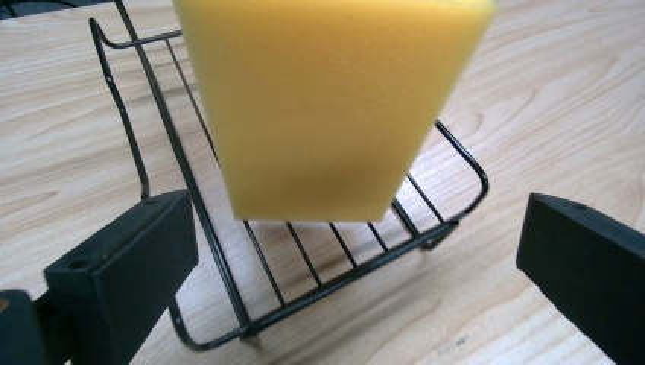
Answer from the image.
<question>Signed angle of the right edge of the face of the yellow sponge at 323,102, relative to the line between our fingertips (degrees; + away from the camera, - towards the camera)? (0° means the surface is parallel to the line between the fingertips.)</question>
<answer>1</answer>
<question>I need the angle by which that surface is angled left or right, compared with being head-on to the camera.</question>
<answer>2 deg right.</answer>
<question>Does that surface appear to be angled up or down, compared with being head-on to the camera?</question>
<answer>Down.</answer>
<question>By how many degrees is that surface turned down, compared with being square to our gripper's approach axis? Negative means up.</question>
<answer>39</answer>
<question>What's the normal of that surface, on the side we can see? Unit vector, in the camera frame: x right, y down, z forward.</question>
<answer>[0.02, 0.84, -0.55]</answer>
